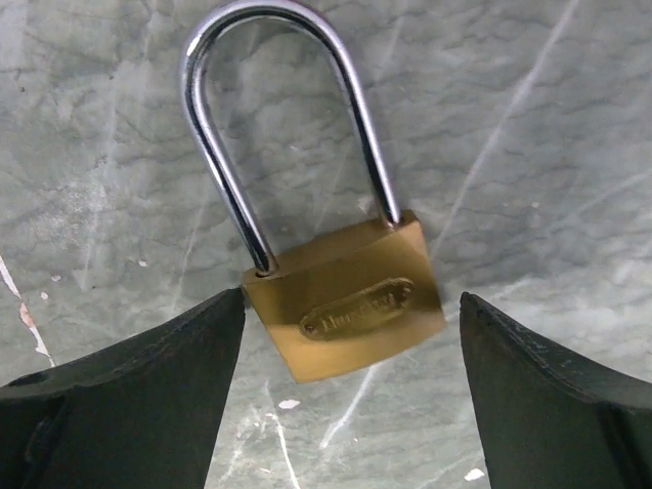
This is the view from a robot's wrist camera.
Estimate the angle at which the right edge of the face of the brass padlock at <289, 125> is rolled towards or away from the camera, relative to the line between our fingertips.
away by 5°
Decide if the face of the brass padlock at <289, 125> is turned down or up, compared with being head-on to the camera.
down
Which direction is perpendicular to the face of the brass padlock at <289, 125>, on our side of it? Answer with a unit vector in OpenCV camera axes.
[0.00, 0.50, -0.87]
